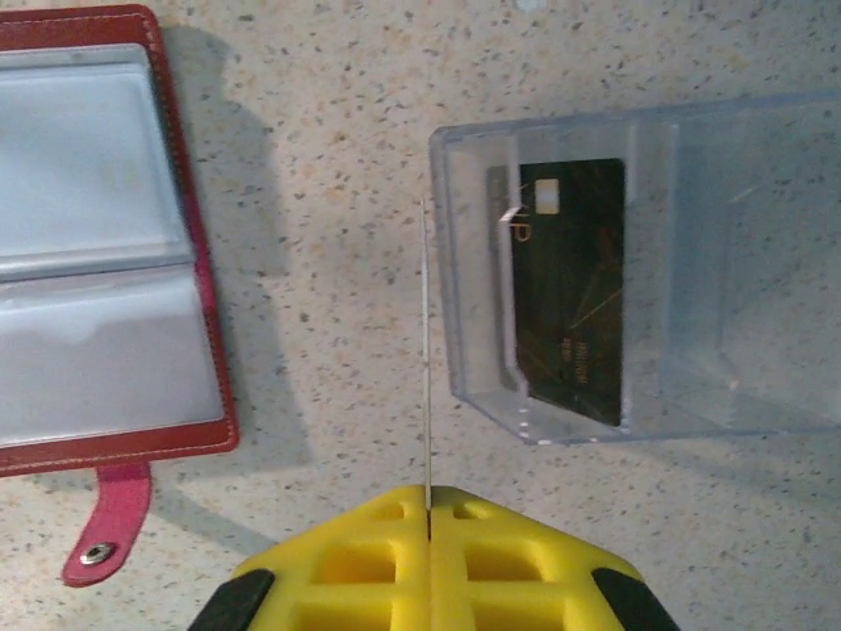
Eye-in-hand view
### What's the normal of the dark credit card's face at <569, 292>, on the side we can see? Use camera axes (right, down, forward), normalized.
[-0.76, 0.26, -0.59]

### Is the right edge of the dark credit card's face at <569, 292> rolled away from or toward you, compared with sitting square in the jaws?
Toward.

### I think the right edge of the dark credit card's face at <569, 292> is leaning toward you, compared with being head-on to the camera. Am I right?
Yes.

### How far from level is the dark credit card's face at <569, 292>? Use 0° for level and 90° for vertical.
55 deg.

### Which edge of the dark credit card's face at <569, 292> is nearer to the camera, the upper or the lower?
Upper.

